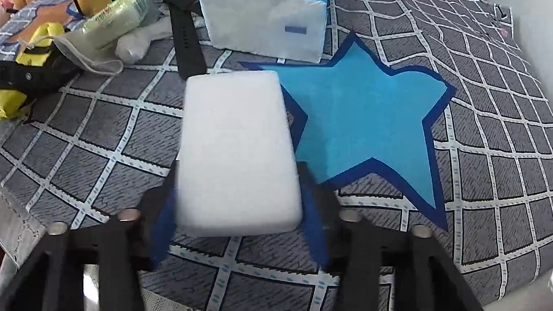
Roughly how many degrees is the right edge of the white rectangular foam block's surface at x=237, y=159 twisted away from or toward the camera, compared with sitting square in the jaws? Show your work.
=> Normal (right, down, forward): [0.06, -0.40, -0.92]
Line between the fingertips: [0.99, -0.01, 0.15]
Result: toward by 4°
